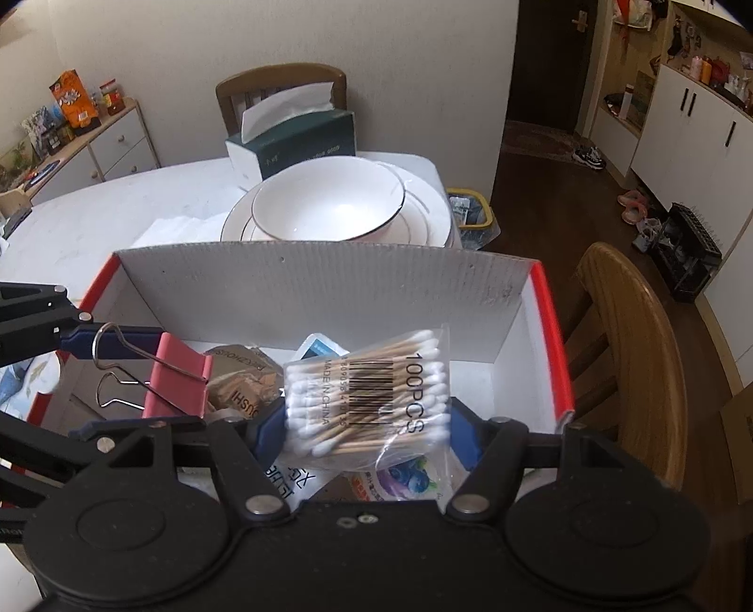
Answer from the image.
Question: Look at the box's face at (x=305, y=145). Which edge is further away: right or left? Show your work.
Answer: Normal (right, down, forward): [0.71, 0.48, -0.52]
Result: right

